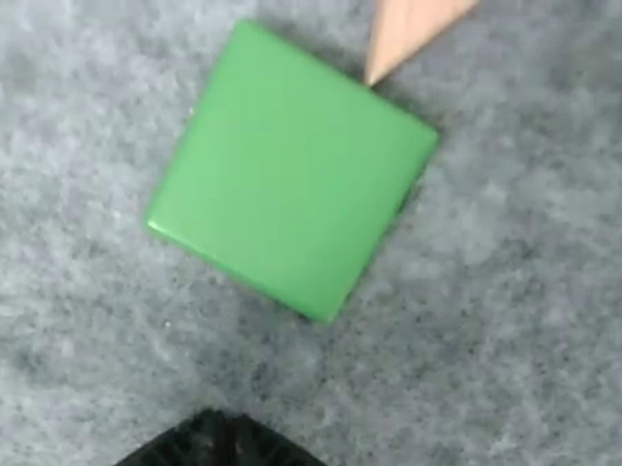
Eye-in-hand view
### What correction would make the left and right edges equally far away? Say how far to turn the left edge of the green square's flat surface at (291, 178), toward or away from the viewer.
turn it away from the viewer by 5 degrees

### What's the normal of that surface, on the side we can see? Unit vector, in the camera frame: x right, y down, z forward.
(0.11, 0.12, -0.99)

